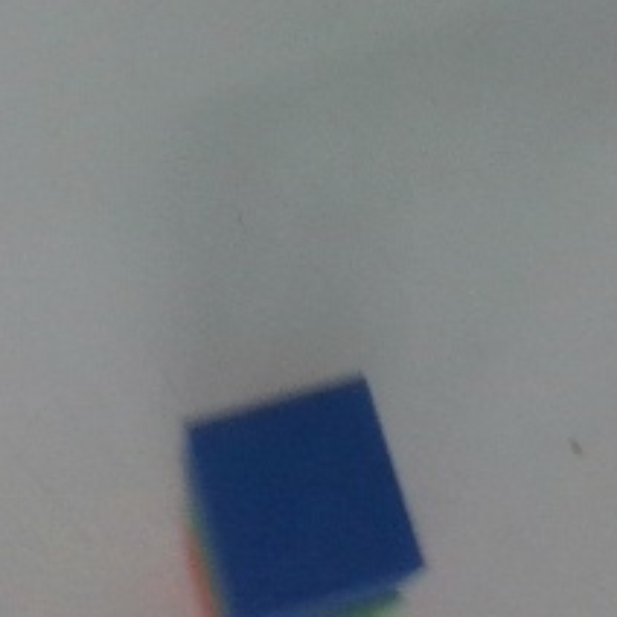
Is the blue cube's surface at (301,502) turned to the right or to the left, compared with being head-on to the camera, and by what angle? 6 deg right.
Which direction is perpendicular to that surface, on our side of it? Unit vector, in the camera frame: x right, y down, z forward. x=0.10, y=-0.27, z=-0.96
